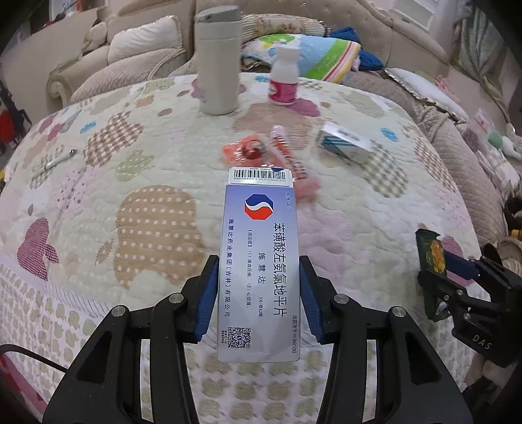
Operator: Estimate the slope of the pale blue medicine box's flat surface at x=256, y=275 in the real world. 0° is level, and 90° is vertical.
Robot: 6 degrees.
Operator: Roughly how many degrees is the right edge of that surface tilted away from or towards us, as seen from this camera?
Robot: Away from us by 3 degrees.
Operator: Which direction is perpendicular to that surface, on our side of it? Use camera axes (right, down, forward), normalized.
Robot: (0.08, -0.43, -0.90)
